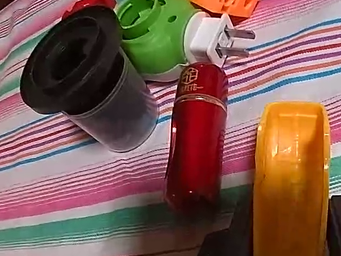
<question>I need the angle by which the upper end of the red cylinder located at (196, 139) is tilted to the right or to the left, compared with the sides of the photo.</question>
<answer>5 deg right</answer>
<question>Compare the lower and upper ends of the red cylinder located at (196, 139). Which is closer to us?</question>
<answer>lower</answer>
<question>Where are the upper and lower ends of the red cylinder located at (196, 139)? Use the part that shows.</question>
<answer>(204, 62) and (190, 216)</answer>
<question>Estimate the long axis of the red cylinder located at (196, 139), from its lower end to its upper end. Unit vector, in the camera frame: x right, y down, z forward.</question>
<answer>(0.12, -0.94, 0.31)</answer>
